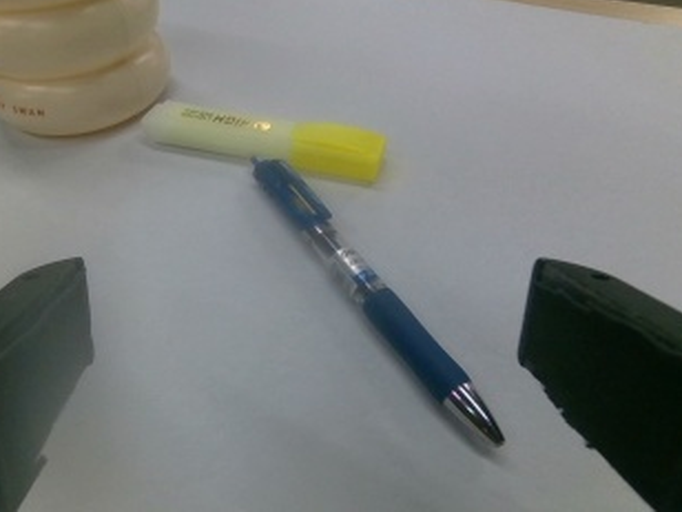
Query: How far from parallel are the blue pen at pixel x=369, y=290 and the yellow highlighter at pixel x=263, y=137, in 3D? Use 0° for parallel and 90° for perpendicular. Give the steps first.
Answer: Ends: upper x=257, y=156; lower x=499, y=445
Axis, lower to upper (right, down, forward): [-0.53, -0.64, 0.56]
Other ends: right x=383, y=156; left x=143, y=118
Other axis, left to right: [0.97, 0.22, -0.14]
Result: 43 degrees
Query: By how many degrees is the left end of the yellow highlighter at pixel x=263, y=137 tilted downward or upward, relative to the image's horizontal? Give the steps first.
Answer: Ends: left x=143, y=118; right x=383, y=156
Result: 9 degrees up
